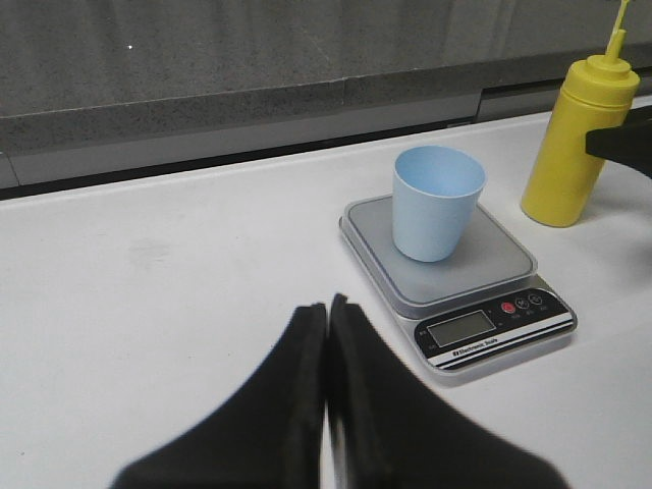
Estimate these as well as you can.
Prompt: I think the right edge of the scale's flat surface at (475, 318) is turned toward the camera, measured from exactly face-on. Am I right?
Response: No.

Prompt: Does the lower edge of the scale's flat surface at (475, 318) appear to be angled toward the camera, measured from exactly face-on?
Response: Yes.

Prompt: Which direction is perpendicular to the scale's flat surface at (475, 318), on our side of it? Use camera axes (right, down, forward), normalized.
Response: x=0.09, y=-0.66, z=-0.74

